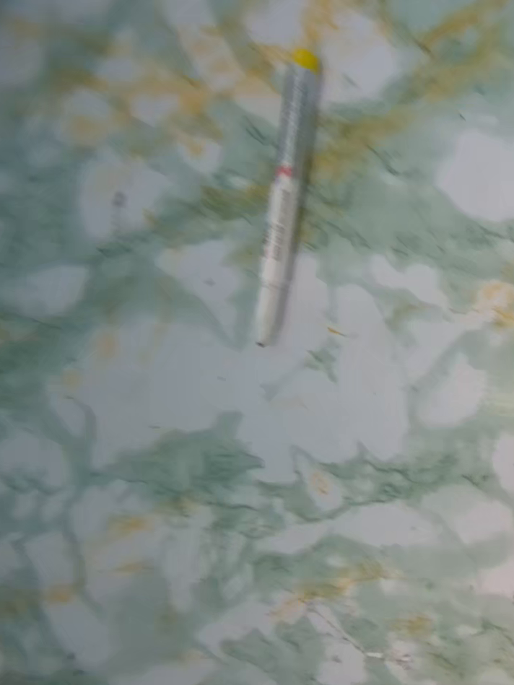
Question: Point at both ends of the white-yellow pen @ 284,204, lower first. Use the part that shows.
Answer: 262,345 and 308,50

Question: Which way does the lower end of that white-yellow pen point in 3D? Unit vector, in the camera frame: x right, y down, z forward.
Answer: (-0.16, 0.98, 0.15)

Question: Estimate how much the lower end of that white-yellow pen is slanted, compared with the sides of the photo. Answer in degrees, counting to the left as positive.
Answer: 9

